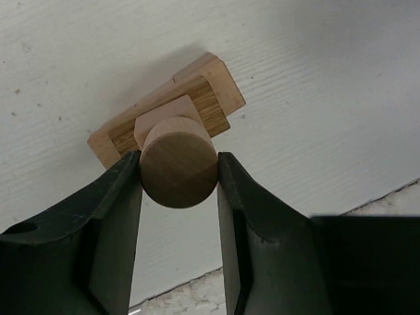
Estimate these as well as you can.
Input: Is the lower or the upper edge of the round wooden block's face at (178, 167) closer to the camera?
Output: upper
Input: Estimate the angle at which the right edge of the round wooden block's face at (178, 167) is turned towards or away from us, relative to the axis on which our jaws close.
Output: away by 3°
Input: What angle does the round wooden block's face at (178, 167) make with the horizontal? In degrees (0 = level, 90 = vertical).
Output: 8°
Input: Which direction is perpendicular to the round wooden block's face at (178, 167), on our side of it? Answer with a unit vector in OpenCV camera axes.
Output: [0.10, 0.23, -0.97]
